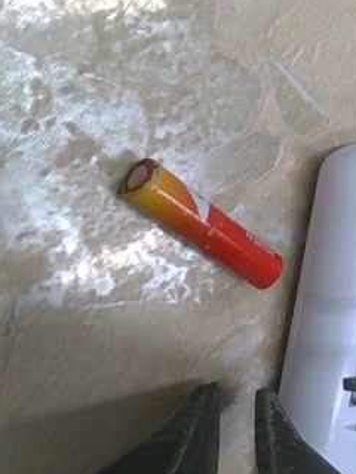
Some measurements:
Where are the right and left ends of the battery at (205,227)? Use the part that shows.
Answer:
(277,278) and (128,173)
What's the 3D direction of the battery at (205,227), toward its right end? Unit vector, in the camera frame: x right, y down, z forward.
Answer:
(0.74, 0.49, 0.47)
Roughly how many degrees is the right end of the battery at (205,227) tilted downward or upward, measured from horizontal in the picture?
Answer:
Down by 35 degrees.
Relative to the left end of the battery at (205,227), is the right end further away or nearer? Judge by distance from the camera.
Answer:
Further away.
